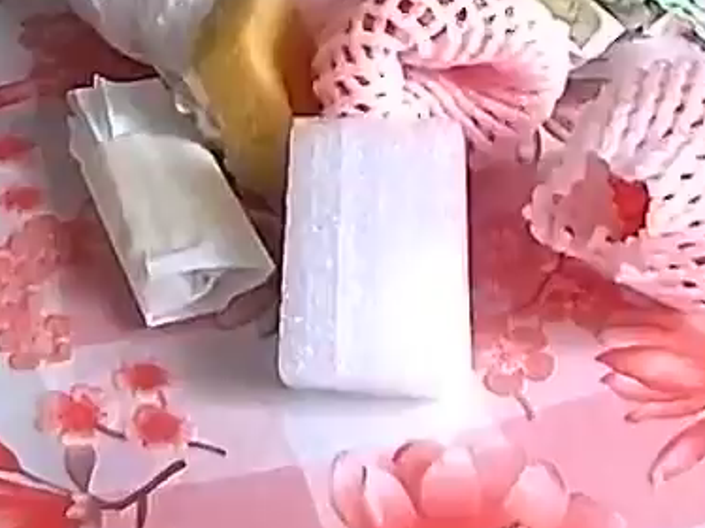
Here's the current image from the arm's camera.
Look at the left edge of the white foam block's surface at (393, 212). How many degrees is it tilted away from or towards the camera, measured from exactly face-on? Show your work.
Normal (right, down, forward): x=-0.03, y=-0.34, z=-0.94
Result: 0 deg
